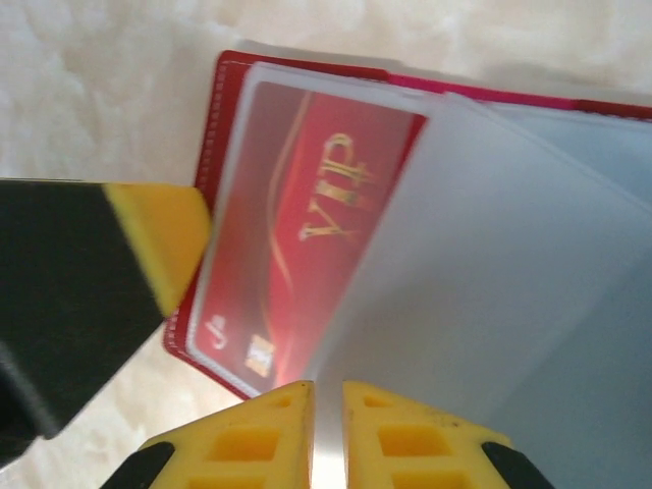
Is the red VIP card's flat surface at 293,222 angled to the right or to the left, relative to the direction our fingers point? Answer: Left.
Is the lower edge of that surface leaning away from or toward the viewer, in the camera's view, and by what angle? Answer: 3 degrees toward.
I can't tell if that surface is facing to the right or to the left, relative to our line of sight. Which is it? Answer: Left.
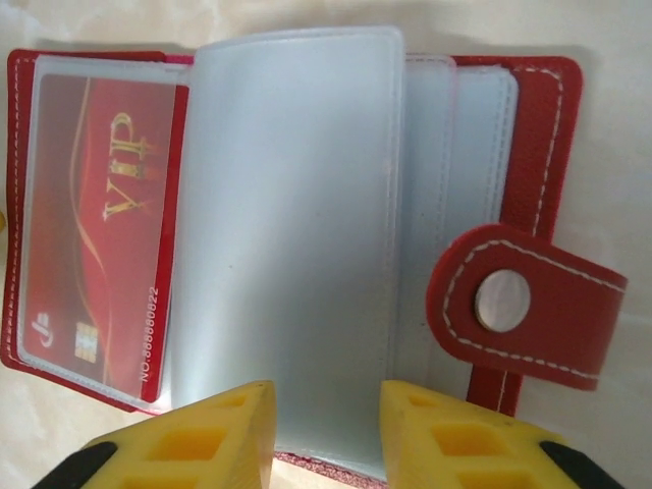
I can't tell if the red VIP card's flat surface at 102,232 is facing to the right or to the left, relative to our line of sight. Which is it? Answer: Left.
